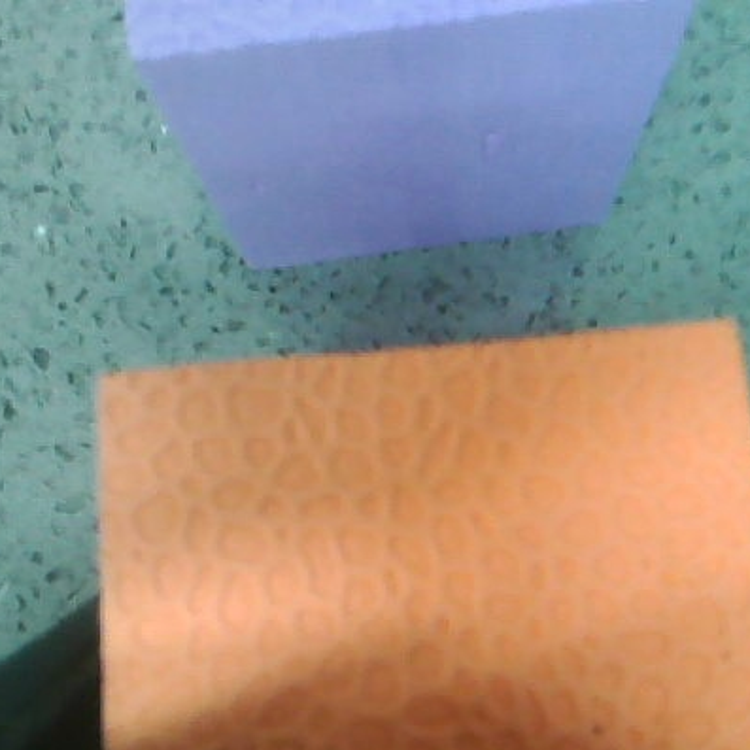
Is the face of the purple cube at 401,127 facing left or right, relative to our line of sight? right
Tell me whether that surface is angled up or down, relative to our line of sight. down
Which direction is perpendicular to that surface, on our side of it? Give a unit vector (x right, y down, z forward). (0.13, 0.96, -0.25)
